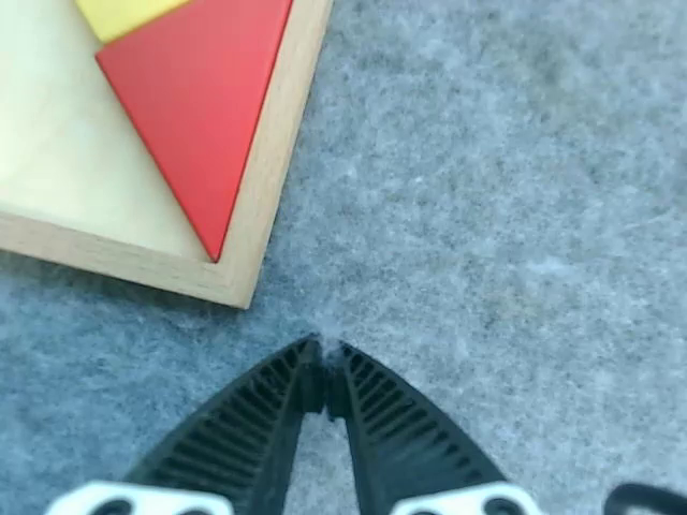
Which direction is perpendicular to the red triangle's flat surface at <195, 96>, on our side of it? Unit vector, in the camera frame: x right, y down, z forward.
[0.03, -0.12, -0.99]

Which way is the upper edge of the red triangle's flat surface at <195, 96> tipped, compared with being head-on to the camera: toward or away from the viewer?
away from the viewer

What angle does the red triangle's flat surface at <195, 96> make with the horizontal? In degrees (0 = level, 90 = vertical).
1 degree

